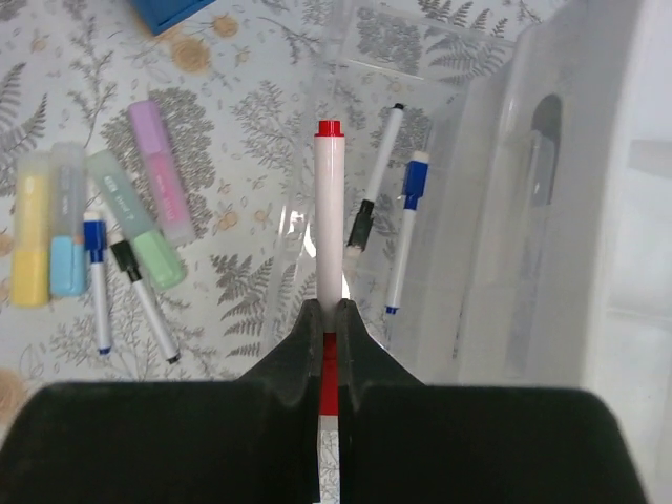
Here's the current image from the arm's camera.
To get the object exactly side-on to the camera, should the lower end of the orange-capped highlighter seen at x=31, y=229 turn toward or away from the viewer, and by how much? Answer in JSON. {"turn": "away", "degrees": 8}
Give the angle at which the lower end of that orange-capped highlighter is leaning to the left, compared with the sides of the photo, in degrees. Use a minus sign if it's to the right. 1
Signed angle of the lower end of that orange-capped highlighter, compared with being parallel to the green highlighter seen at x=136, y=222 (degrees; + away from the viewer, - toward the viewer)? 13
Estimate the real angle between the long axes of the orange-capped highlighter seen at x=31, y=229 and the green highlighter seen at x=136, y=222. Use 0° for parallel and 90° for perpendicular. 29°
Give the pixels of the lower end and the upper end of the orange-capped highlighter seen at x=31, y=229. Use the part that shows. x=29, y=307 and x=33, y=151
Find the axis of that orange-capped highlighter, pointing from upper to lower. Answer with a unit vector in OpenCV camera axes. (0.03, 1.00, -0.09)
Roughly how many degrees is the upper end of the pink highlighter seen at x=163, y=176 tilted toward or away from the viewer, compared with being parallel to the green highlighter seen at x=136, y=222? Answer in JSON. {"direction": "toward", "degrees": 8}
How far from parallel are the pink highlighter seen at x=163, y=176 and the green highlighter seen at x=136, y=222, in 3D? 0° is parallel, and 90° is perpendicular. 16°
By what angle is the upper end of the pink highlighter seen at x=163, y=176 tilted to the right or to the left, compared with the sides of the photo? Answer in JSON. {"direction": "left", "degrees": 16}
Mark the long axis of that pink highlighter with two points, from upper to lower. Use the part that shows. x=141, y=101 and x=183, y=244
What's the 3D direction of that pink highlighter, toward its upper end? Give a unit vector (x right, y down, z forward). (-0.26, -0.96, -0.05)
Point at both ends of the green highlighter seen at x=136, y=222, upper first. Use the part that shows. x=96, y=153 and x=173, y=286
